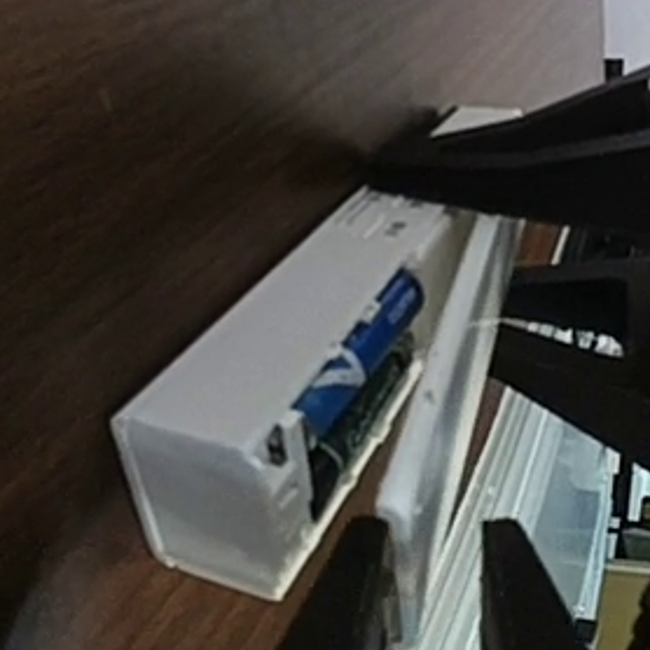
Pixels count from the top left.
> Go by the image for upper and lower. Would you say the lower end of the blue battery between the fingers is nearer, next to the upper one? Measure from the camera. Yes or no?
yes
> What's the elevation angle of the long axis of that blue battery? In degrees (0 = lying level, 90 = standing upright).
2°
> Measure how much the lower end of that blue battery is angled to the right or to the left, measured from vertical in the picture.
37° left
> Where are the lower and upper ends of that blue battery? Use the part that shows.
303,428 and 417,279
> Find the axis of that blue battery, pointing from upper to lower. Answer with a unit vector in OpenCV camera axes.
(-0.45, 0.51, -0.73)
